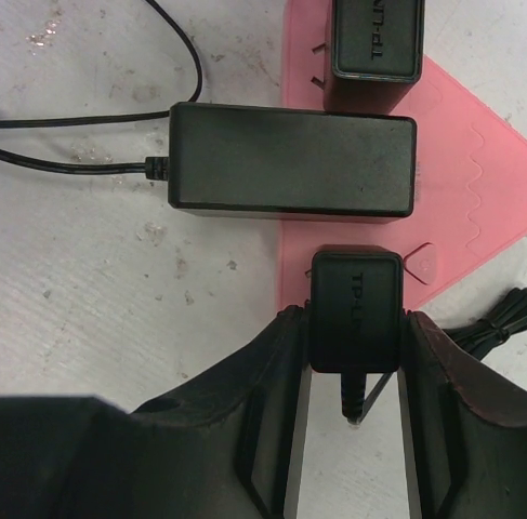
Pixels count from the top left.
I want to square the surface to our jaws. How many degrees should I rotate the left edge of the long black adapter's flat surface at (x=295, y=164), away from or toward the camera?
turn it 5 degrees away from the camera
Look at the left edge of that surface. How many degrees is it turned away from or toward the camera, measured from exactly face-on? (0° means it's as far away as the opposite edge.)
3 degrees away from the camera
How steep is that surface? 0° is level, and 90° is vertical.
14 degrees
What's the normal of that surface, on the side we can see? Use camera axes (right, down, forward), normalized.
[-0.13, 0.02, -0.99]
